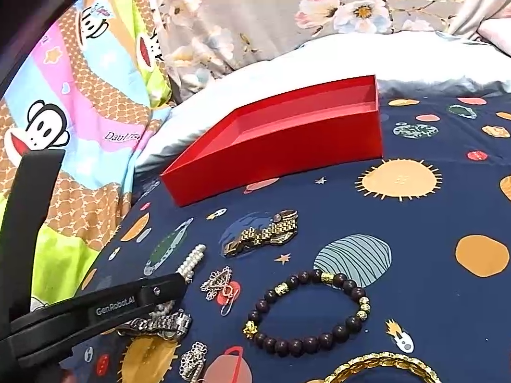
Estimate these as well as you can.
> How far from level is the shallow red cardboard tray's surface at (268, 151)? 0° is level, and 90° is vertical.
88°
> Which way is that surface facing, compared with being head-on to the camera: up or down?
Down
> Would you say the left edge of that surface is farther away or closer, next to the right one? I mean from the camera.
Farther away
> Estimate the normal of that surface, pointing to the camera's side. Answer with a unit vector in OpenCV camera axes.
(-0.25, 0.56, -0.79)
